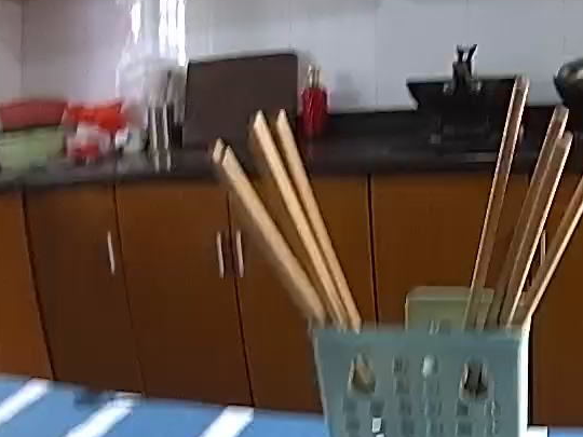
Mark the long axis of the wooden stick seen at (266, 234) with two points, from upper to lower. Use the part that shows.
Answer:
(213, 142) and (323, 324)
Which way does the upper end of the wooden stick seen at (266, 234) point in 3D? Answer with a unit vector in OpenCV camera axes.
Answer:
[-0.47, -0.80, -0.36]
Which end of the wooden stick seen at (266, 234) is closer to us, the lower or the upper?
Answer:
upper
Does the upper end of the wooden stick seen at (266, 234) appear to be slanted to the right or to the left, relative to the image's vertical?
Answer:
left
